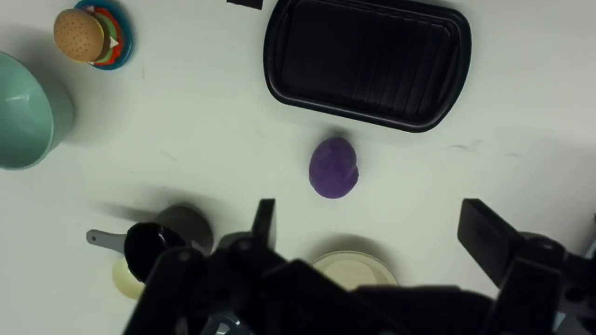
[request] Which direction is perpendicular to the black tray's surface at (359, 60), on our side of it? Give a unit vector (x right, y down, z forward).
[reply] (-0.15, 0.29, -0.94)
